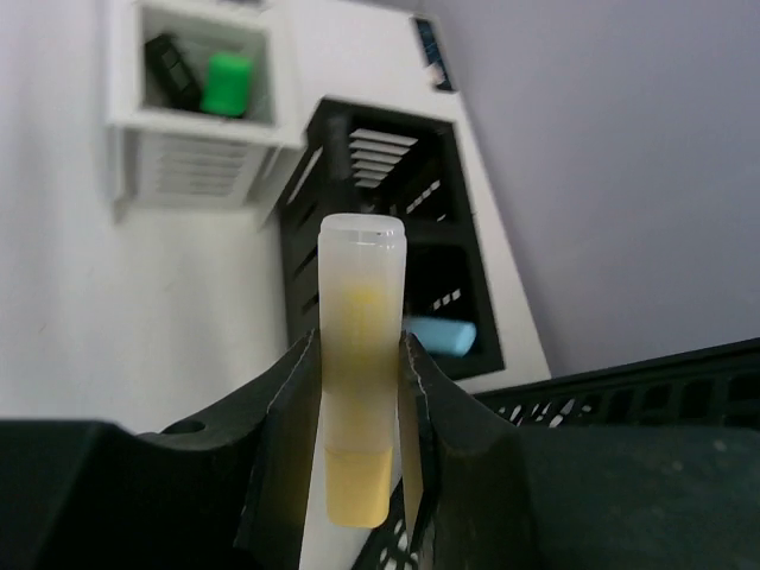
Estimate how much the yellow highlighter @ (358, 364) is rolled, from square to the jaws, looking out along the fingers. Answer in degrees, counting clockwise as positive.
0
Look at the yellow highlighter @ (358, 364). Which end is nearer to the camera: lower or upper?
Upper.
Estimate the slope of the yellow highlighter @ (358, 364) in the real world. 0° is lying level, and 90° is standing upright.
33 degrees.
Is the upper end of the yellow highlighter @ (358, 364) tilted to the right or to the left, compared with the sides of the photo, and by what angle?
0 degrees.
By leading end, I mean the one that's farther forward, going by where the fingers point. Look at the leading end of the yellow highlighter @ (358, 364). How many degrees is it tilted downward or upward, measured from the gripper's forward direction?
57 degrees up.
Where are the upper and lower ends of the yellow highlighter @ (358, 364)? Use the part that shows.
(358, 214) and (359, 528)
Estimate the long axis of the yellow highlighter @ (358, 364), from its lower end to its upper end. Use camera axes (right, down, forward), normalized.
(0.01, -0.96, -0.29)
